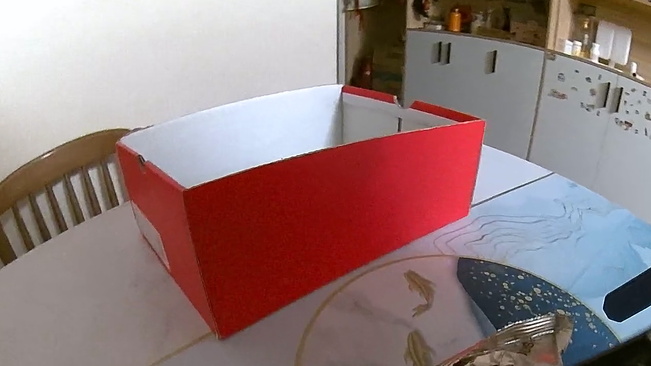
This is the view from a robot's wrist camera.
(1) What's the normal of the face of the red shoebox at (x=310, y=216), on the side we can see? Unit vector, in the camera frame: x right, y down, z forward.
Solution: [0.61, 0.33, -0.72]
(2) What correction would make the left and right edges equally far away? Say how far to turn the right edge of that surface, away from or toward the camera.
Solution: Turn it 39° toward the camera
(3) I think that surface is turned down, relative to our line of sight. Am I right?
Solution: Yes
